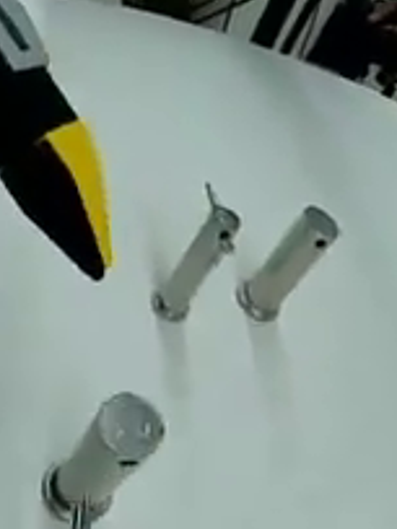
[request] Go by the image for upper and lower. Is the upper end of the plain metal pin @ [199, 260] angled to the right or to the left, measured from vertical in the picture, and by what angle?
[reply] to the right by 34°
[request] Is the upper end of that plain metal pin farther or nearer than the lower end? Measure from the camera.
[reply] nearer
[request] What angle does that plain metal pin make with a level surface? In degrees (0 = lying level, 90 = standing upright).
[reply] 89°
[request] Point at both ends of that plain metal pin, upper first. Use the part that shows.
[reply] [236, 204] and [161, 316]
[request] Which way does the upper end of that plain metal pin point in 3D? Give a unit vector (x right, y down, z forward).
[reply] (0.43, -0.62, -0.65)
